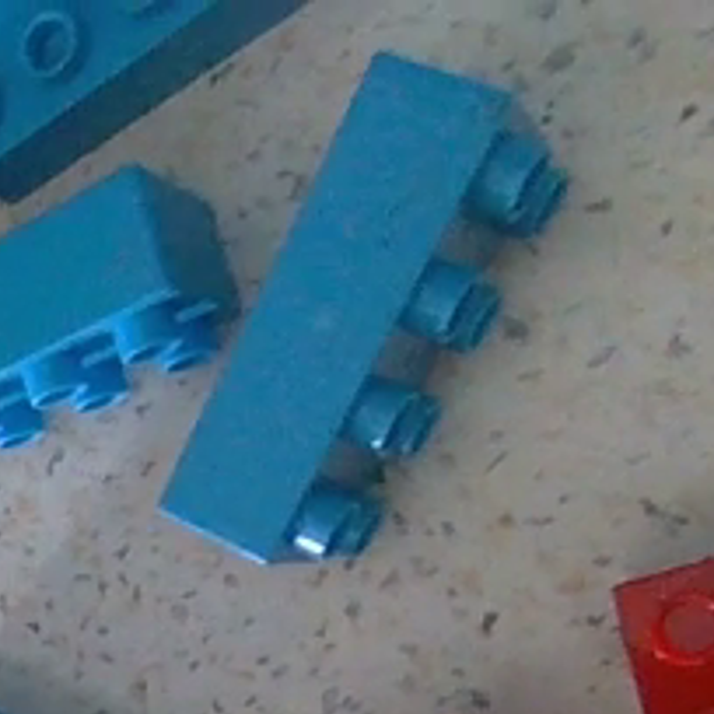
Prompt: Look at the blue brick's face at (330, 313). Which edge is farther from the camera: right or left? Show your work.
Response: Normal (right, down, forward): x=-0.25, y=-0.11, z=-0.96
Result: left

